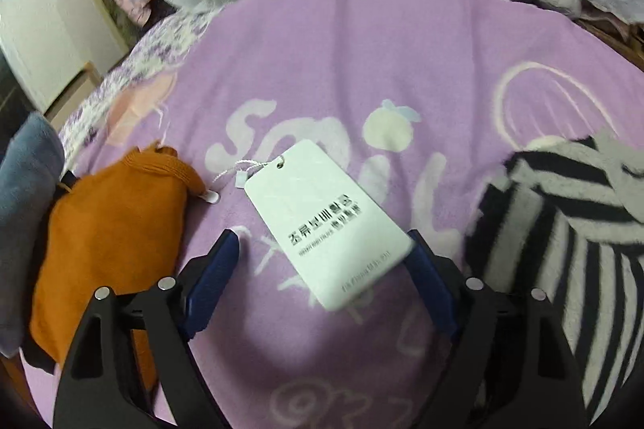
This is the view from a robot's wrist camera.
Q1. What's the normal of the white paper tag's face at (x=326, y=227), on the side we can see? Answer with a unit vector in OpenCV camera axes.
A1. x=-0.19, y=-0.40, z=-0.90

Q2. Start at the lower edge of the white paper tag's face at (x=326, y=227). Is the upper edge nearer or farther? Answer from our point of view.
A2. Farther.

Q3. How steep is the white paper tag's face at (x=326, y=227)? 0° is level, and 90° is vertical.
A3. 1 degree.

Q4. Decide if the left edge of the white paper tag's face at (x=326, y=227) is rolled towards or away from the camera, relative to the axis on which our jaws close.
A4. Away.

